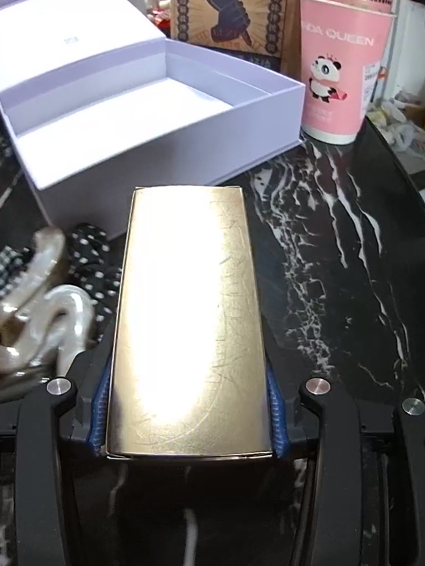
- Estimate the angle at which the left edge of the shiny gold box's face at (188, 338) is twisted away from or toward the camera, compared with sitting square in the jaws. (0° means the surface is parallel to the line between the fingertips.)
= 2 degrees away from the camera
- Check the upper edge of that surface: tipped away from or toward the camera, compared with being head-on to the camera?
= away from the camera
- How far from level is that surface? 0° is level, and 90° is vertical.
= 4 degrees
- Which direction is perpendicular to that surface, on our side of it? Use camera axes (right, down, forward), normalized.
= x=0.03, y=-0.51, z=-0.86
